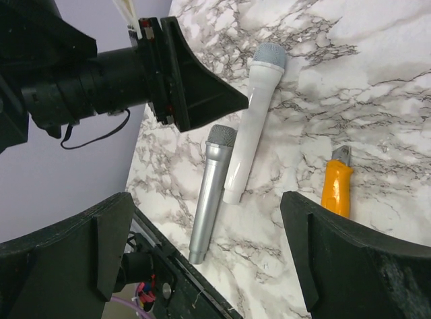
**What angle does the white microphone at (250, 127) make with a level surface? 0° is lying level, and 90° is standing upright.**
3 degrees

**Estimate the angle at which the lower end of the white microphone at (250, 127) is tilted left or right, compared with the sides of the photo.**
16 degrees left

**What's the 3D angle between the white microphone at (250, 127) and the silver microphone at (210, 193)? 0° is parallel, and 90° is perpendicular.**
3 degrees

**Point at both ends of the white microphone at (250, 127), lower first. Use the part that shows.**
(229, 203) and (274, 44)

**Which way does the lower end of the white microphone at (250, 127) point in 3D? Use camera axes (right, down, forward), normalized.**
x=-0.25, y=0.95, z=0.17

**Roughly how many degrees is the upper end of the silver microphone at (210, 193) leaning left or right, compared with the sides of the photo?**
12 degrees right

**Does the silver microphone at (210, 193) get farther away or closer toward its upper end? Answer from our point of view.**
closer

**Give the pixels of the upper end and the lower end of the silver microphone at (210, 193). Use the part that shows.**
(224, 125) and (195, 264)

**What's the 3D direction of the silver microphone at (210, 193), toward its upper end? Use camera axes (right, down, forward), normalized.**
x=0.20, y=-0.96, z=-0.17

